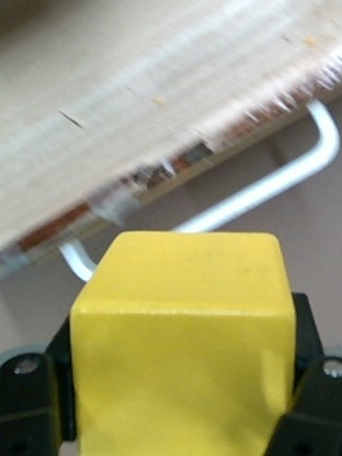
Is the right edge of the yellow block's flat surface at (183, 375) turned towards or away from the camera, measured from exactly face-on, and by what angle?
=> 5° towards
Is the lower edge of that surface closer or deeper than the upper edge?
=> Deeper
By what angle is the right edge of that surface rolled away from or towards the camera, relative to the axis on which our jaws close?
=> 0°
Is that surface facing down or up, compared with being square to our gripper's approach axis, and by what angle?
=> 1° down
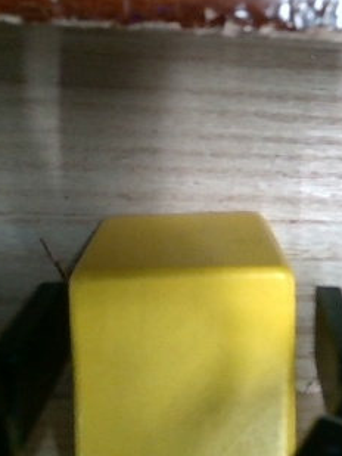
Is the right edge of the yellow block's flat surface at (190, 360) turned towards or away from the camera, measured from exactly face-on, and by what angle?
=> 4° away
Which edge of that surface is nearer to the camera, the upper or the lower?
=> Upper
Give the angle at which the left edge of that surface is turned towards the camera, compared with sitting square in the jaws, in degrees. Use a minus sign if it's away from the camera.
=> 7
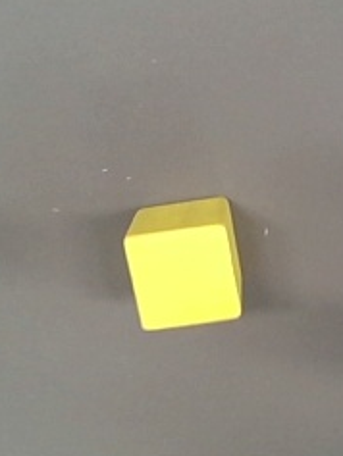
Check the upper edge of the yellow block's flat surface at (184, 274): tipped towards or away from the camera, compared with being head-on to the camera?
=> Towards
